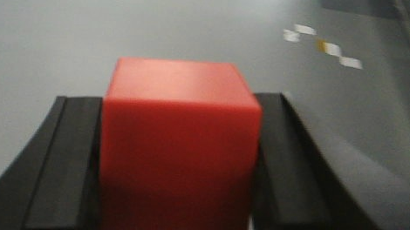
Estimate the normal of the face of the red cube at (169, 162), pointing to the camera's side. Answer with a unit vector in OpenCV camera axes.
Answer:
x=0.09, y=0.54, z=-0.84
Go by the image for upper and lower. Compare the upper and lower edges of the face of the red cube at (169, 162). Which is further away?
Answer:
the lower edge
